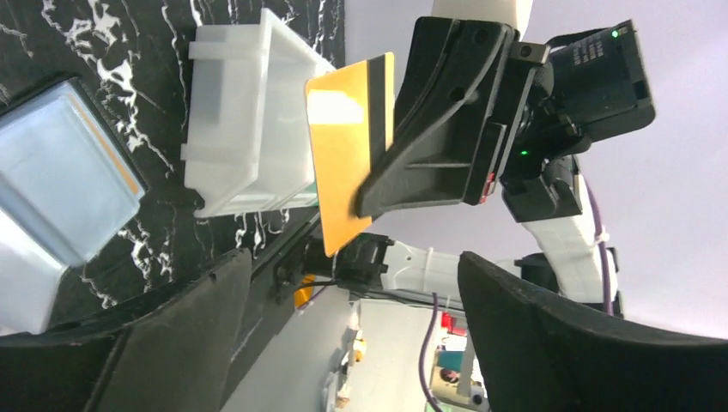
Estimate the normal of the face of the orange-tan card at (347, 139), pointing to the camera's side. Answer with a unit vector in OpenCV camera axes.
x=0.74, y=0.34, z=-0.58
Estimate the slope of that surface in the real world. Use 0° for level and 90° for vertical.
25°
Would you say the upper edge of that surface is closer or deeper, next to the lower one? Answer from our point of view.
closer
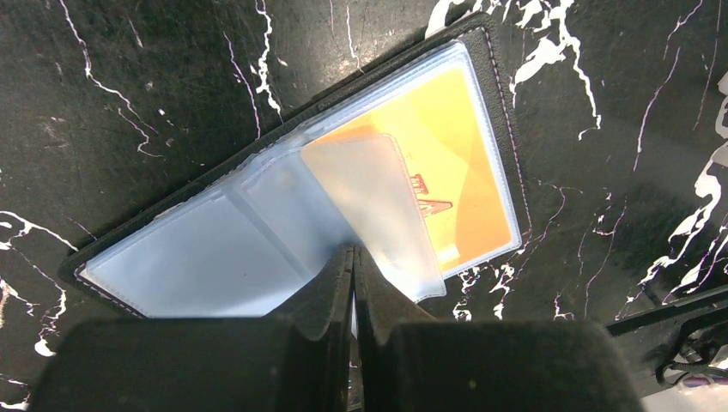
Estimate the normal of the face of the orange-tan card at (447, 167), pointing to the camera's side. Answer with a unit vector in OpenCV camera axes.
x=0.29, y=0.54, z=-0.79
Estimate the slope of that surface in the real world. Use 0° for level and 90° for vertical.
1°
